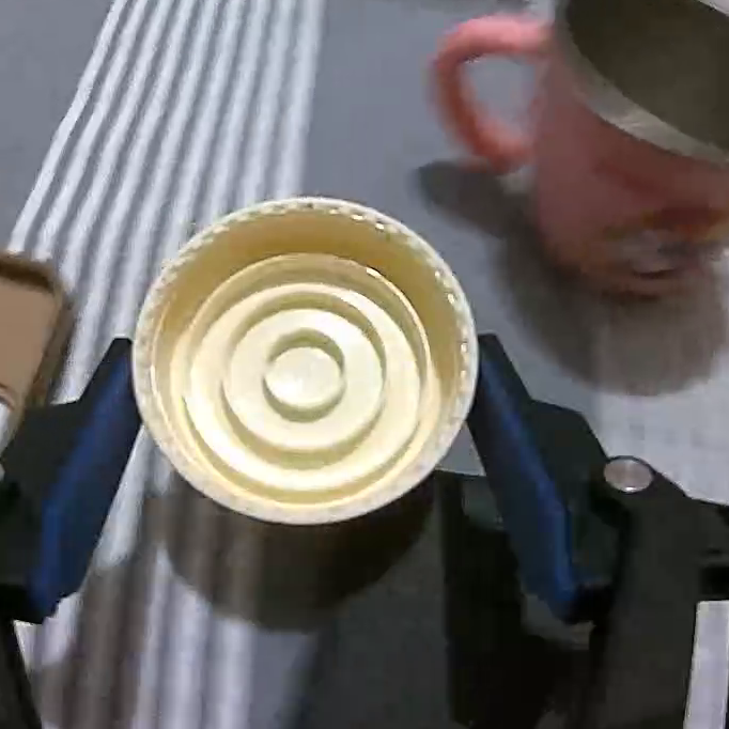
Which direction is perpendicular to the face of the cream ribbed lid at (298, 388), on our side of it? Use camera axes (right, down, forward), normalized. x=0.04, y=-0.29, z=-0.95
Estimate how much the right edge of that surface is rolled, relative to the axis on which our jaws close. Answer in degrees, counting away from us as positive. -3
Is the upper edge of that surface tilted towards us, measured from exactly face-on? Nope.
